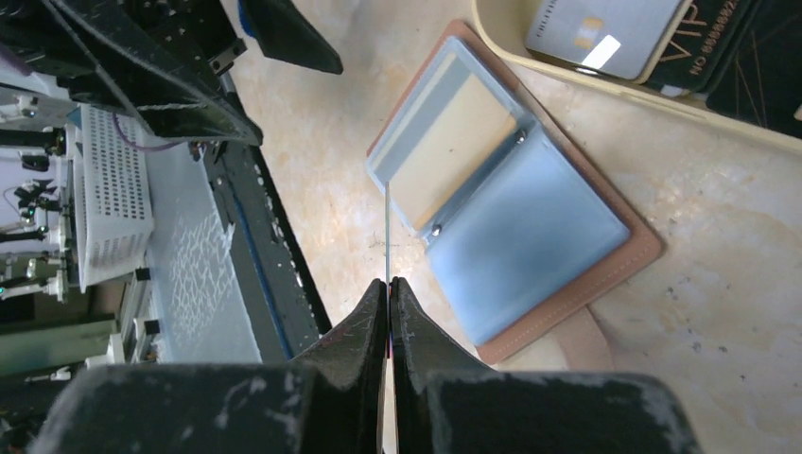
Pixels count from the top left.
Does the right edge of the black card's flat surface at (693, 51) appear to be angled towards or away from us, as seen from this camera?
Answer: Towards us
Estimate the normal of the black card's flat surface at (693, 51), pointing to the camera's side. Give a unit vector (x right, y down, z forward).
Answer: [-0.71, 0.07, -0.70]
